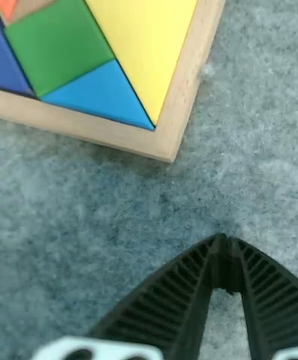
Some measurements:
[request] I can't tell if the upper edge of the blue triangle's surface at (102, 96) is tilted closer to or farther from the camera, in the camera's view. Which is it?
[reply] Farther.
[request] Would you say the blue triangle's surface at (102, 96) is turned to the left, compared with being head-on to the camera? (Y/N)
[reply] Y
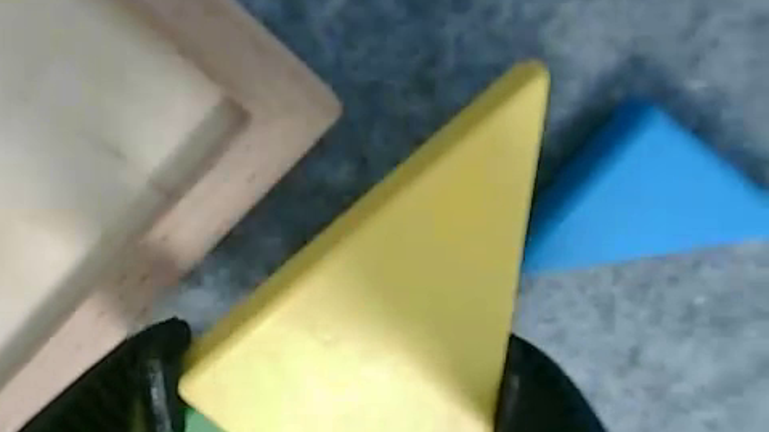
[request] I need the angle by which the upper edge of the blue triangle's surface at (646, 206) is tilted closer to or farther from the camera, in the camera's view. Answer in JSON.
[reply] {"direction": "closer", "degrees": 27}
